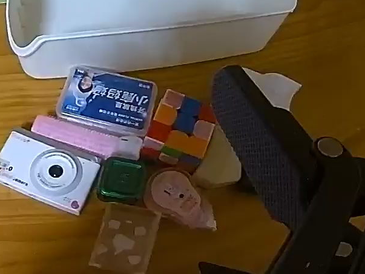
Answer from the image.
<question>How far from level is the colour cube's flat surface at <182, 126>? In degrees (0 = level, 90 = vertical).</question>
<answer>1 deg</answer>
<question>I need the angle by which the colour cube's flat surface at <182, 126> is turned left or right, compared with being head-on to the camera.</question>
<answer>15 deg right</answer>
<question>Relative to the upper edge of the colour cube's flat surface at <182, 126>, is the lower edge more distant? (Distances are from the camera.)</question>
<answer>no</answer>
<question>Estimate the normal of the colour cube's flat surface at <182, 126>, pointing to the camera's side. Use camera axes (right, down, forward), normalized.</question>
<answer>(0.24, -0.38, -0.89)</answer>
